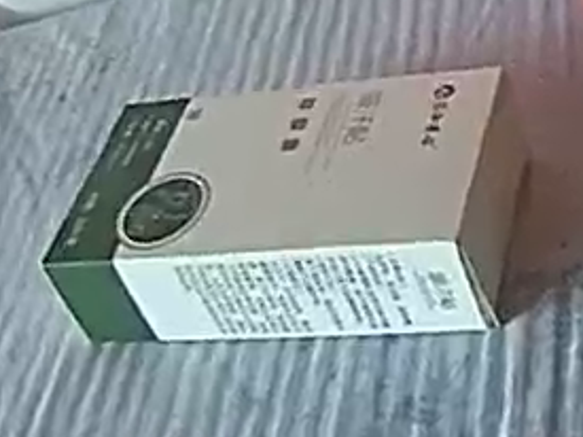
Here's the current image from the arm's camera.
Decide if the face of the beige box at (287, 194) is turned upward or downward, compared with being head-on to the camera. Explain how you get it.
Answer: Normal (right, down, forward): [-0.36, -0.70, -0.61]
Result: up
